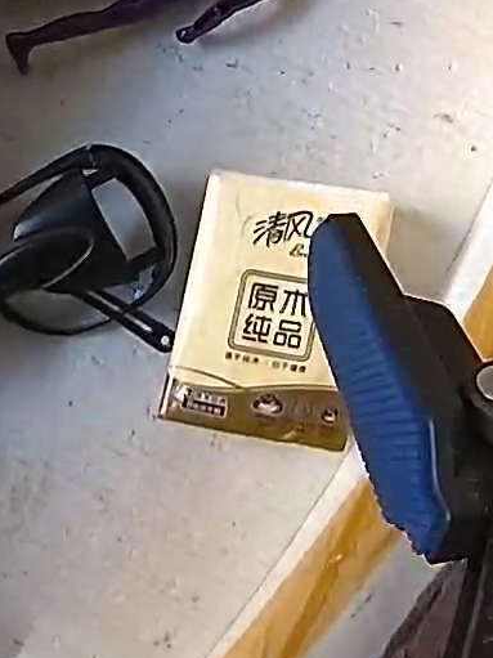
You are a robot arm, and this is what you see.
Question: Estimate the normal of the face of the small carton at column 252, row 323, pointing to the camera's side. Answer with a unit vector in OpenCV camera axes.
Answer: x=-0.11, y=0.00, z=-0.99

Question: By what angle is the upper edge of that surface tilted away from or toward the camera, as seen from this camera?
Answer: 0 degrees

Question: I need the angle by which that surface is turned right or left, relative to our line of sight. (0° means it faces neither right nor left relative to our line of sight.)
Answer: left by 6 degrees

